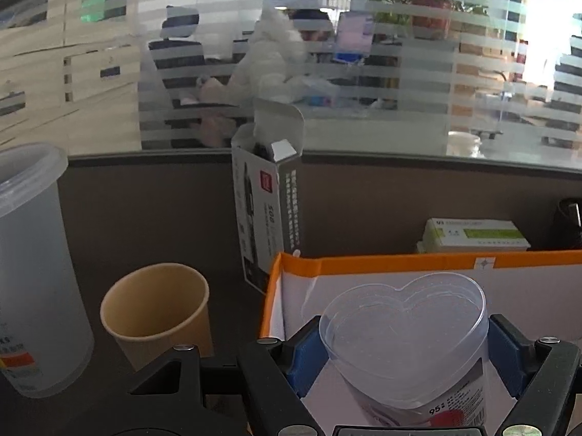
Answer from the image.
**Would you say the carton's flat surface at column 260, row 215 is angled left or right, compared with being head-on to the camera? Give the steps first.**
Normal (right, down, forward): (-0.78, 0.34, -0.53)
Result: left

